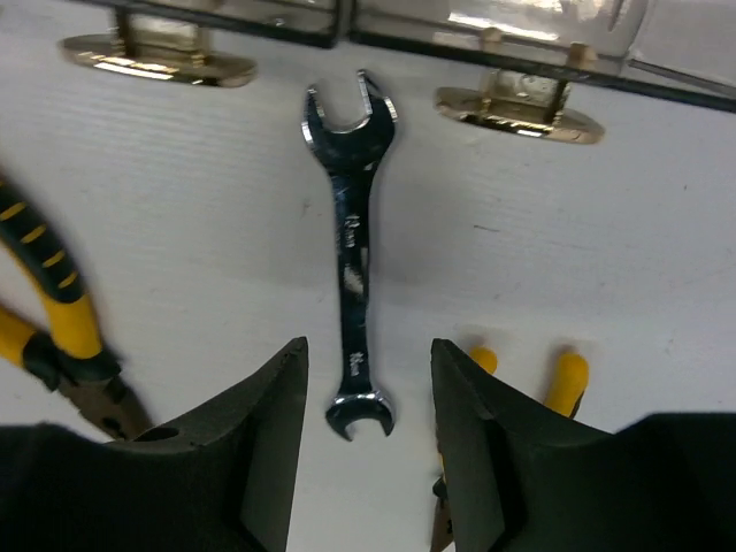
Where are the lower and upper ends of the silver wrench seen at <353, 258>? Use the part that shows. <355, 440> and <351, 70>
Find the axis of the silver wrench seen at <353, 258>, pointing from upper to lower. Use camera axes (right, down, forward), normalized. x=-0.01, y=0.85, z=0.52
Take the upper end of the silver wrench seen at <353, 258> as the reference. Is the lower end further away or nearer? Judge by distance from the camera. Further away
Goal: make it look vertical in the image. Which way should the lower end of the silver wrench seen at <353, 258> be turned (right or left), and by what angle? Turn it 1° left
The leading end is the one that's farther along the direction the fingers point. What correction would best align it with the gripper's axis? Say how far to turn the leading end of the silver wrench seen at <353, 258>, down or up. Turn it 74° down
